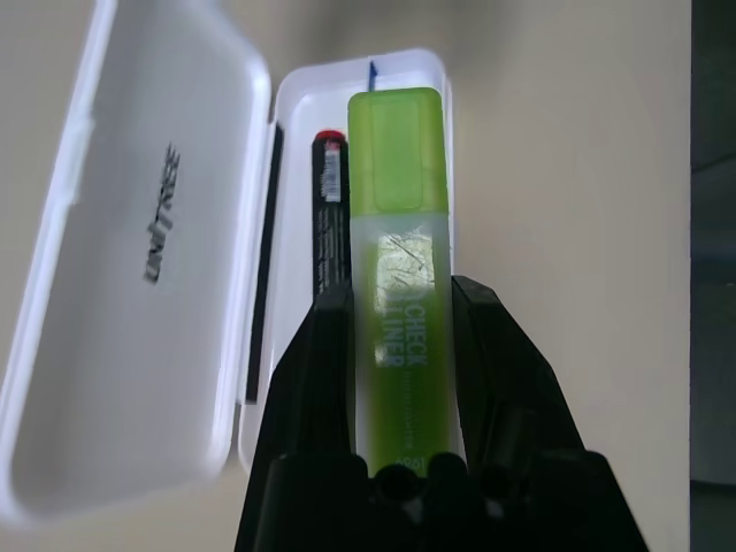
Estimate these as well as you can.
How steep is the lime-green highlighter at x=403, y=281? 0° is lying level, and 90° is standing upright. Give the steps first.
Ends: upper x=400, y=89; lower x=404, y=474
Axis, lower to upper (right, down, forward): [0.00, -0.99, 0.12]
Up: [-0.26, -0.27, -0.93]
Result: 9 deg
